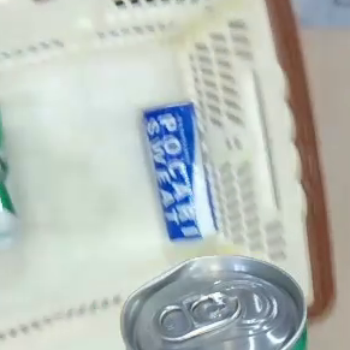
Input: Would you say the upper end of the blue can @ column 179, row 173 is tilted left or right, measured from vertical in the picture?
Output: left
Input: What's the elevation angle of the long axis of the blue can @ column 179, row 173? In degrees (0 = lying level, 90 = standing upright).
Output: 1 deg
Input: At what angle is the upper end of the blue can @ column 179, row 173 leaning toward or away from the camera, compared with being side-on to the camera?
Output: toward by 3 deg
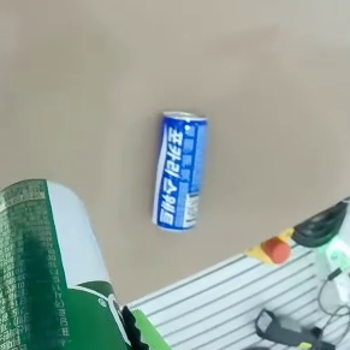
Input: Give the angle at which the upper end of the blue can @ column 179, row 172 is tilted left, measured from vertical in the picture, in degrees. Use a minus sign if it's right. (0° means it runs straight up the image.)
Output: -6
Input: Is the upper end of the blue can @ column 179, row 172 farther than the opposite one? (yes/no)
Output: no
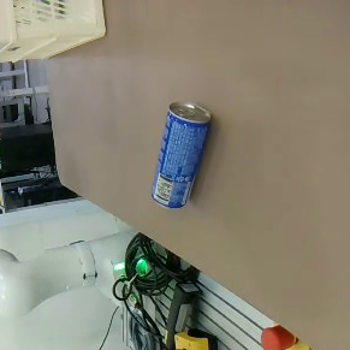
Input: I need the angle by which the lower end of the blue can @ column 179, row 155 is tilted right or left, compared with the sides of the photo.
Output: left by 14 deg
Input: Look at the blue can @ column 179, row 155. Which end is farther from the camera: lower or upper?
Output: lower
